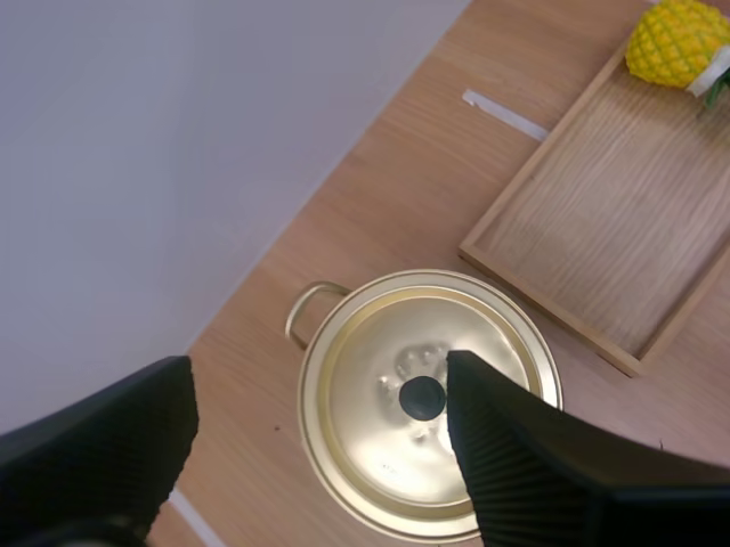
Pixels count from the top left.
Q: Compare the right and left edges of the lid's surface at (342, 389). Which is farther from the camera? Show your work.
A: Normal (right, down, forward): [-0.24, -0.22, -0.95]
Result: left
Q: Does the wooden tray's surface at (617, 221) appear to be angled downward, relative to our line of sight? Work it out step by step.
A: Normal (right, down, forward): [-0.24, -0.23, -0.94]
Result: no
